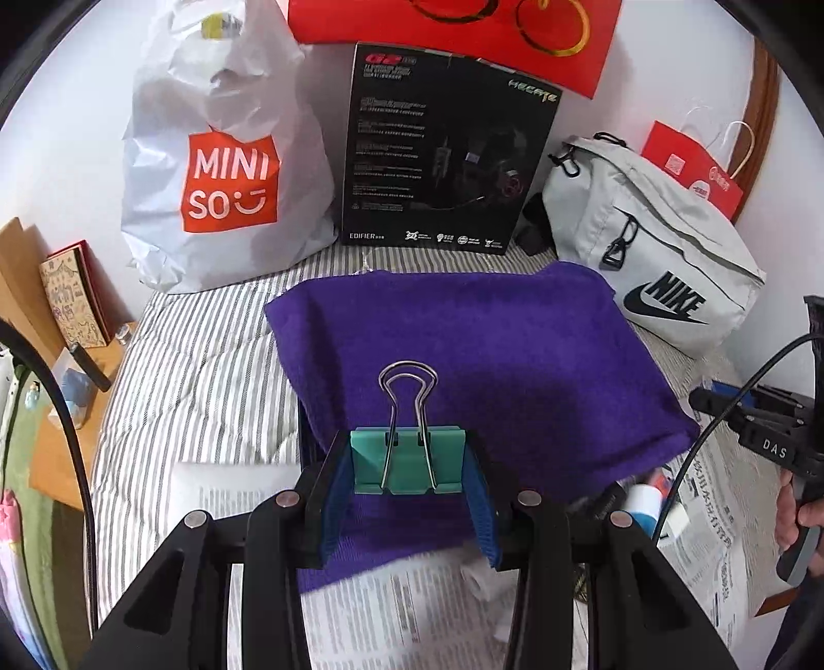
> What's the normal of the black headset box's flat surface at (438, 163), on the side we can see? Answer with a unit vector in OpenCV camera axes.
x=0.14, y=0.76, z=-0.64
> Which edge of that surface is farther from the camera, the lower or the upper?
Lower.
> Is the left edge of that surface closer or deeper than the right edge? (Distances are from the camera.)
Closer.
